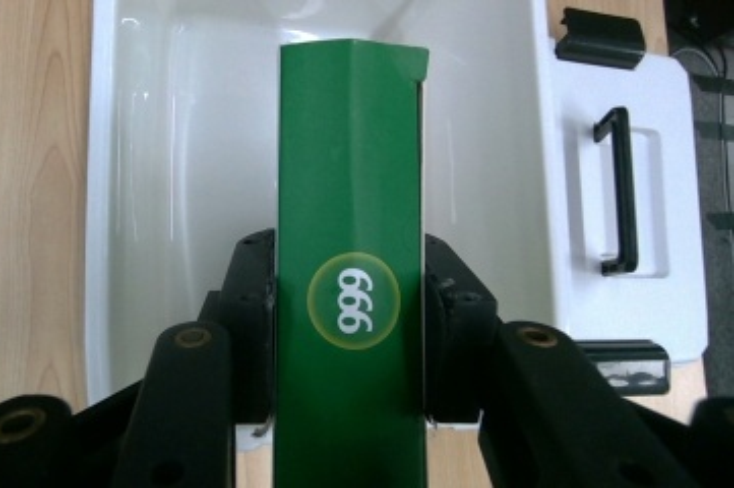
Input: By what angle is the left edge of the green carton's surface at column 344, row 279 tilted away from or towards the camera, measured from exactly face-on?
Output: 4° towards the camera
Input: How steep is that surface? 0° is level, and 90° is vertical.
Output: 10°
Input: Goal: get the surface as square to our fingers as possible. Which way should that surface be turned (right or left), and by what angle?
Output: turn it 2° right
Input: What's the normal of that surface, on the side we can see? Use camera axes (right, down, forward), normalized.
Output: (0.11, -0.07, -0.99)
